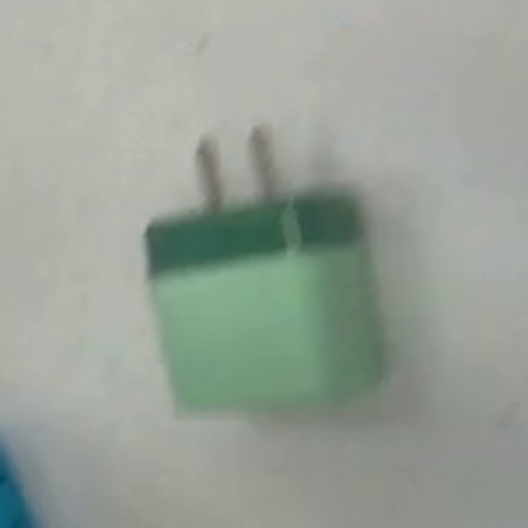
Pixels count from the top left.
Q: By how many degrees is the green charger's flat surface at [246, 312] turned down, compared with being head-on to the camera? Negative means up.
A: 8
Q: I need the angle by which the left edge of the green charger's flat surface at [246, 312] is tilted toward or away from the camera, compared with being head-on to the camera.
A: Away from the camera by 26 degrees
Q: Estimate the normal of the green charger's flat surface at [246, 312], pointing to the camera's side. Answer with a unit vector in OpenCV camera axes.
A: (-0.43, 0.10, -0.90)
